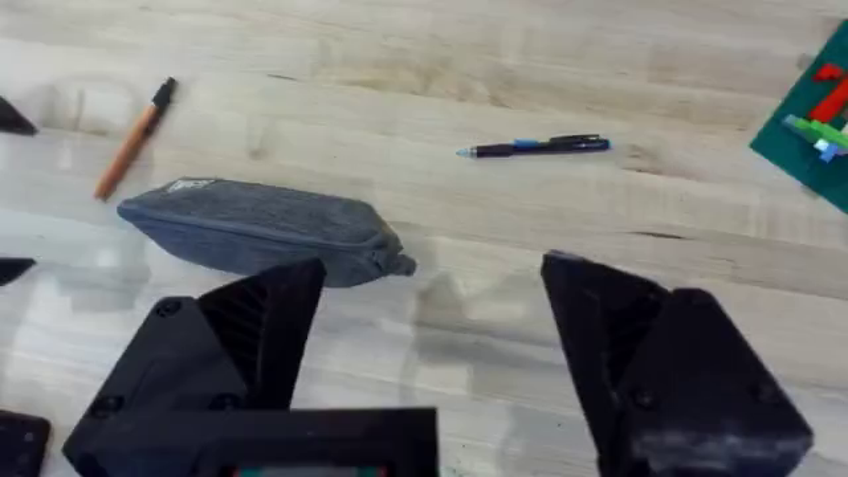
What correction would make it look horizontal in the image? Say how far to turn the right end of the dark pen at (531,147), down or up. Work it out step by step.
Ends: right (610,141); left (457,153)
Result: Turn it 5° down.
